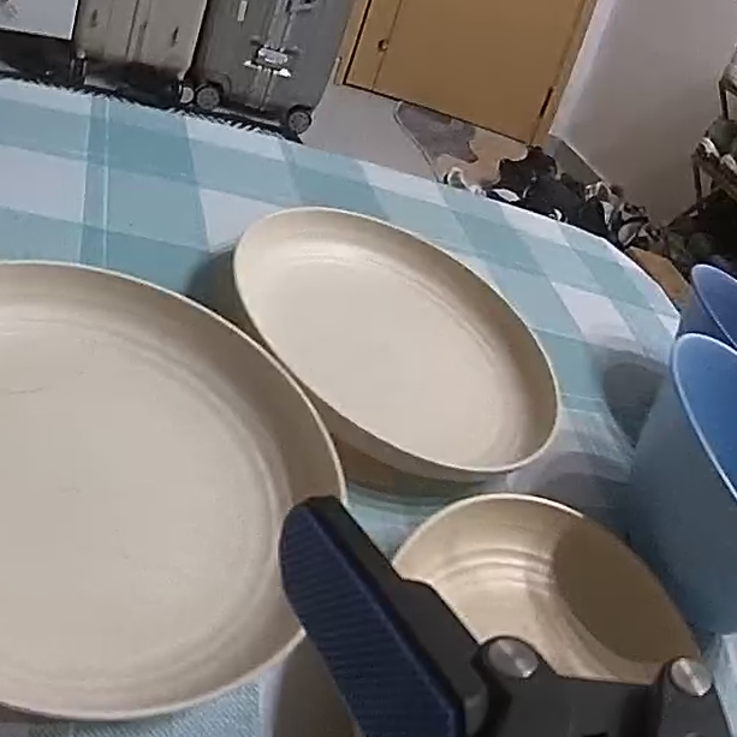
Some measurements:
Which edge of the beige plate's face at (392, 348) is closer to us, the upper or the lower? lower
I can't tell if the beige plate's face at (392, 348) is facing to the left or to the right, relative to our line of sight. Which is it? right
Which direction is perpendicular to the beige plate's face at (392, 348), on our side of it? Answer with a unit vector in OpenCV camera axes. (0.44, -0.69, -0.57)
